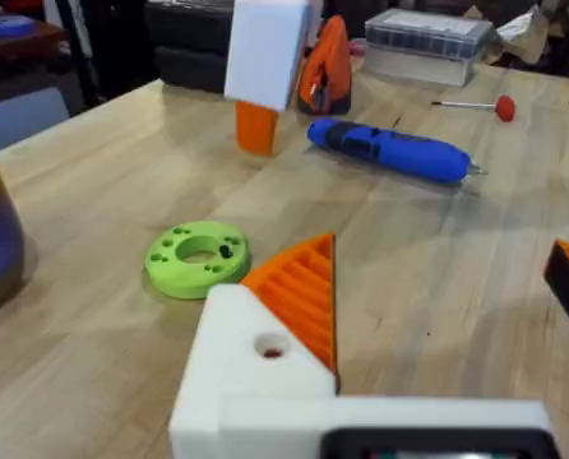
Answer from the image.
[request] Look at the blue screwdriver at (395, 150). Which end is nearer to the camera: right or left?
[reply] The right end.
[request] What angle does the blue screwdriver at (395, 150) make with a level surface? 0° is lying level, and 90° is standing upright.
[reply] 1 degree.
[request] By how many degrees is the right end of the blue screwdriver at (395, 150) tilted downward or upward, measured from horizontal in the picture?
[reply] 15 degrees downward.
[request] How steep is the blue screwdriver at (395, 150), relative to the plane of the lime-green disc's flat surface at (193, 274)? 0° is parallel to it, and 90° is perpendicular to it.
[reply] 1 degree.
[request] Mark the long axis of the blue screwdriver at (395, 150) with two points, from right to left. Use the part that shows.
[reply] (486, 174) and (308, 127)
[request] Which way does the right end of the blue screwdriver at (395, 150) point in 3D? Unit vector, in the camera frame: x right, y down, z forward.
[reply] x=0.82, y=0.31, z=-0.48
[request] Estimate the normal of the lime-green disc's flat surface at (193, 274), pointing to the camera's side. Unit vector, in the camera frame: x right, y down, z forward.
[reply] x=-0.04, y=-0.79, z=-0.62
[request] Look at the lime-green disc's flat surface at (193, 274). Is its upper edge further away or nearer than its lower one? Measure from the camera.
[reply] Further away.
